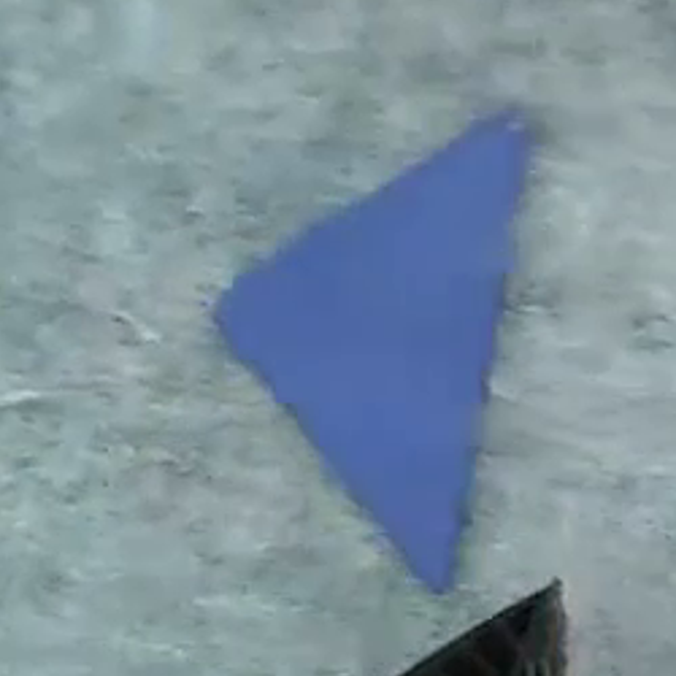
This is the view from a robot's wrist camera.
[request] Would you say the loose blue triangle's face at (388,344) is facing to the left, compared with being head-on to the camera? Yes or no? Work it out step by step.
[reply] Normal (right, down, forward): [-0.22, 0.34, -0.91]
Result: yes
